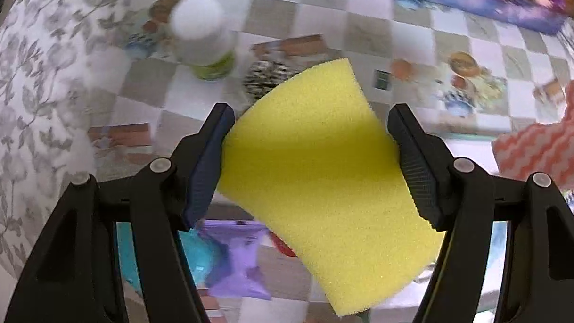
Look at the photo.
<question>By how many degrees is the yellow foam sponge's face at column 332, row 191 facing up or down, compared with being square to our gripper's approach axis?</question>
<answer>40 deg up</answer>
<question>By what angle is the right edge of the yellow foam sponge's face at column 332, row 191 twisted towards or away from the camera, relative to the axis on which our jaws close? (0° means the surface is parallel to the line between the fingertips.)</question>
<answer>3 deg away from the camera</answer>
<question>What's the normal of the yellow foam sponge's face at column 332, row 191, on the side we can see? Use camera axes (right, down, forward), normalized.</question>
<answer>(0.00, 0.01, -1.00)</answer>
